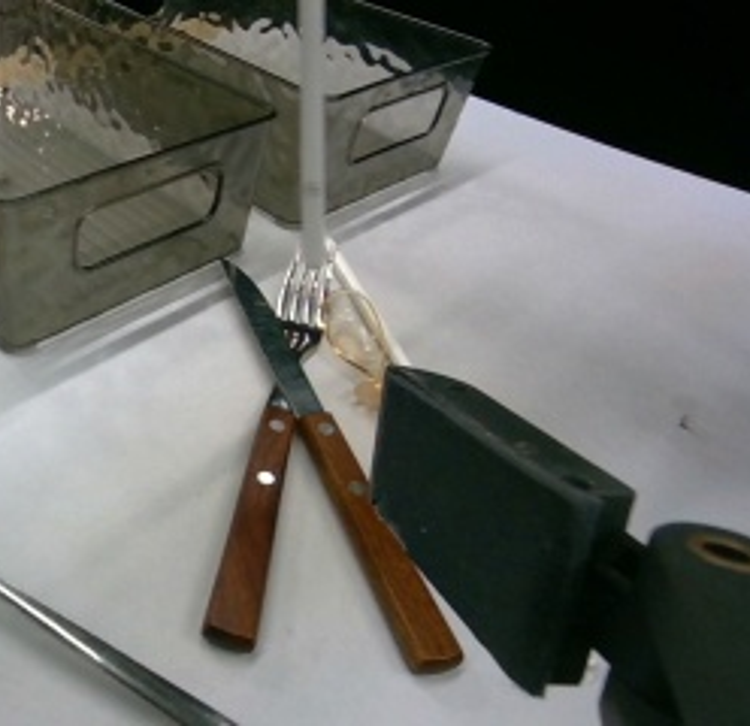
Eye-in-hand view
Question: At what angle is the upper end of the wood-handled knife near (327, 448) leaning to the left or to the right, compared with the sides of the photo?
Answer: left by 27°

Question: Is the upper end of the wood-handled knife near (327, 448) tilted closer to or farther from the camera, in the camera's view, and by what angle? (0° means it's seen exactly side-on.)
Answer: farther by 36°

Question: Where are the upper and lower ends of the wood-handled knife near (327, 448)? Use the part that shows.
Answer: (229, 258) and (441, 671)

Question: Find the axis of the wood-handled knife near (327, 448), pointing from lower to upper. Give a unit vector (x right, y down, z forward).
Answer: (-0.42, -0.68, 0.60)

